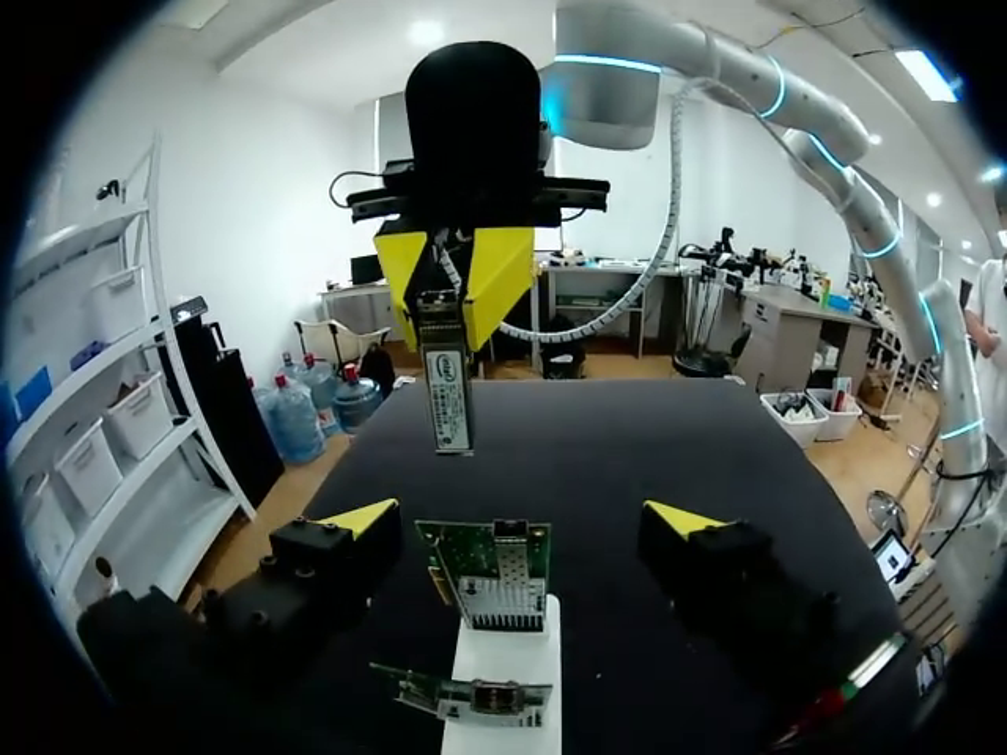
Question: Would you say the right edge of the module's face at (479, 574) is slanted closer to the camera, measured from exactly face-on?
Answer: yep

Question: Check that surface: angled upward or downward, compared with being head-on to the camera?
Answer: down

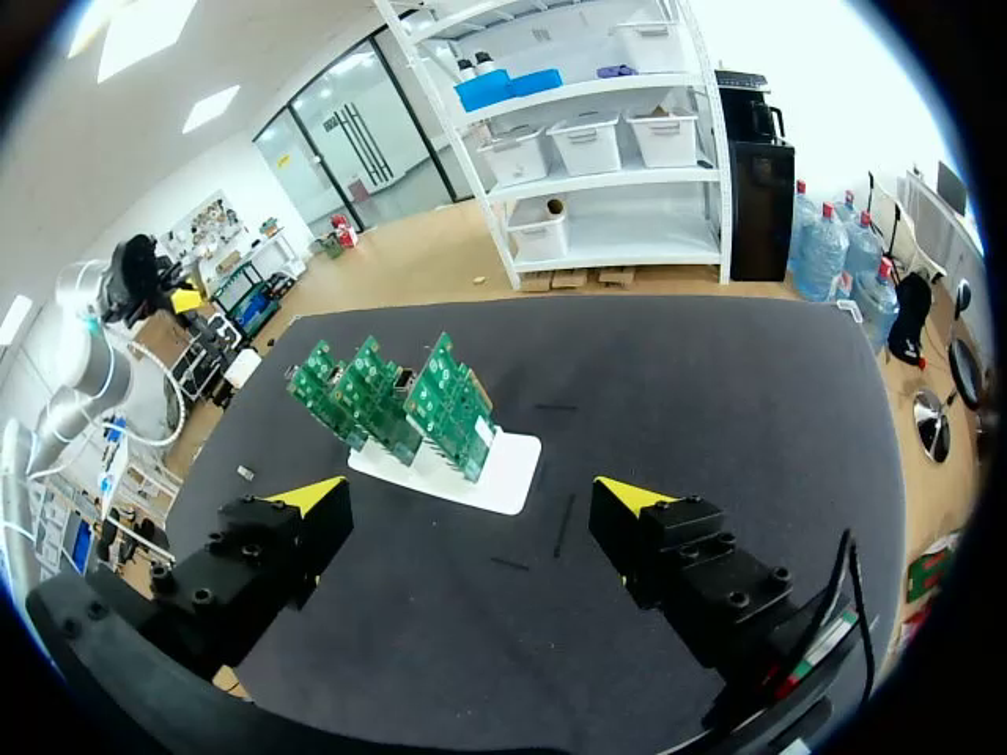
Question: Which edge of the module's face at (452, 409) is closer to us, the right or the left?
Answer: left

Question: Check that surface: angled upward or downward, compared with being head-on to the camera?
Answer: down

